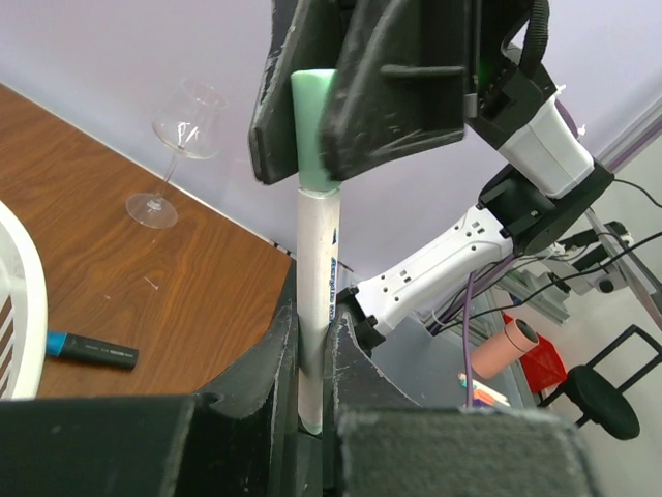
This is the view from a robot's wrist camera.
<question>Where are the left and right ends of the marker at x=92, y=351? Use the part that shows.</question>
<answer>x=44, y=341 and x=137, y=361</answer>
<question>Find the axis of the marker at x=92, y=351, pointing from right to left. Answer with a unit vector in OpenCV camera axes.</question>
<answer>[-0.80, -0.36, -0.48]</answer>
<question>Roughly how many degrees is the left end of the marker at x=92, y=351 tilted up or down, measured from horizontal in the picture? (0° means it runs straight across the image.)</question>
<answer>Up by 12°.</answer>
